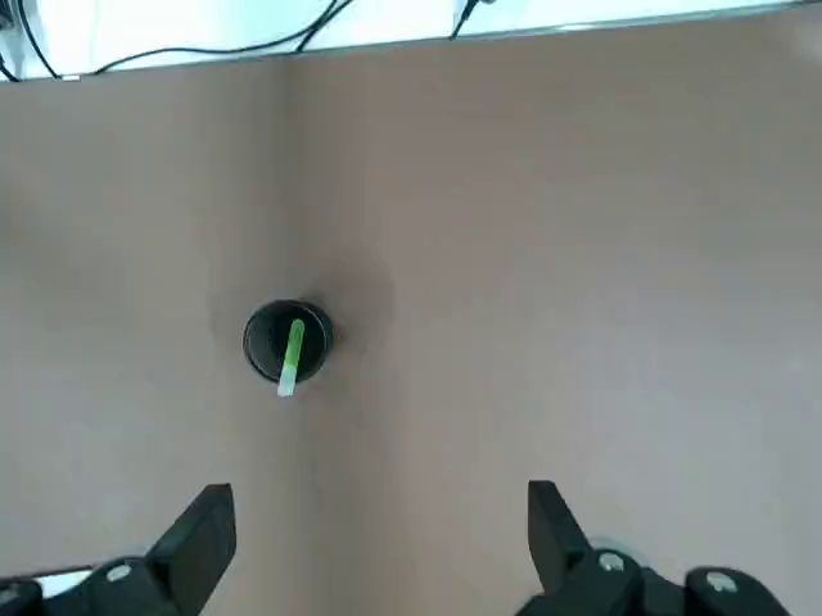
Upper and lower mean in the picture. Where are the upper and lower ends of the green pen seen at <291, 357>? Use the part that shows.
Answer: <299, 319> and <284, 396>
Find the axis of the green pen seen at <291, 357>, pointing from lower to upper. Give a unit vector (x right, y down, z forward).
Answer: [-0.04, -0.64, 0.77]
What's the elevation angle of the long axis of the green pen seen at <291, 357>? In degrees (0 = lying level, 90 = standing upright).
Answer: 51°
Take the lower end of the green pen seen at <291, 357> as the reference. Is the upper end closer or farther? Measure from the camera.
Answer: farther
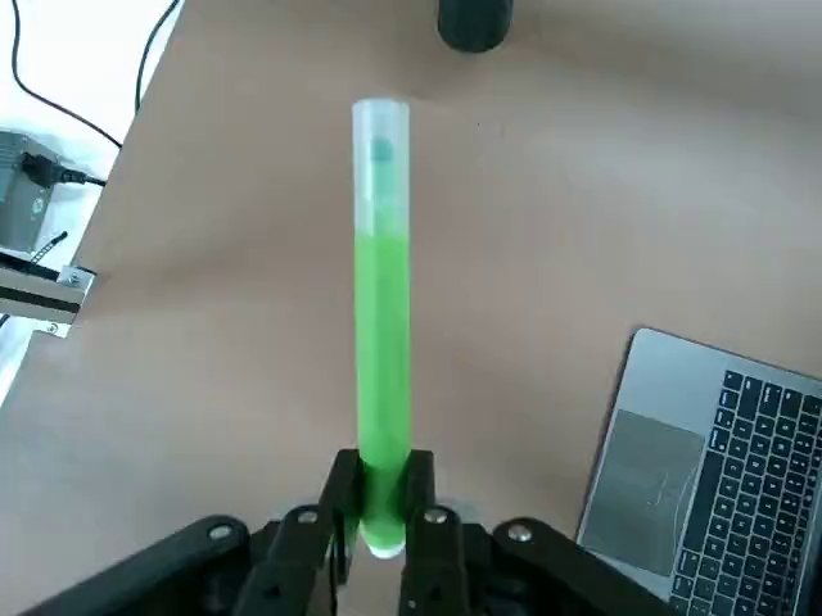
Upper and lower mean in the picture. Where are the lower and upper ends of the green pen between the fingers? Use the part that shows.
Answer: <385, 557> and <380, 99>
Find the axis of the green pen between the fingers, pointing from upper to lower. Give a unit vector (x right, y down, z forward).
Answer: [0.00, 0.99, 0.14]
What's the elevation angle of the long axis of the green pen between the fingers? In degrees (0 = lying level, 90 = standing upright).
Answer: 18°
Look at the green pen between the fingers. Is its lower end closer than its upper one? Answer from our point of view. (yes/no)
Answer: no
